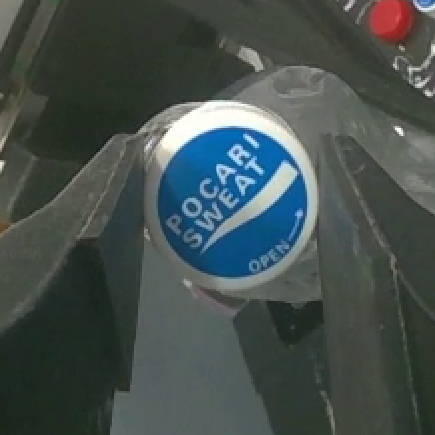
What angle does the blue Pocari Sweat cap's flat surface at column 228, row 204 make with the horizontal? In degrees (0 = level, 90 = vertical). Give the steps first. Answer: Normal (right, down, forward): [-0.03, 0.24, -0.97]
Up: [-0.79, -0.17, -0.59]
Result: 57°.
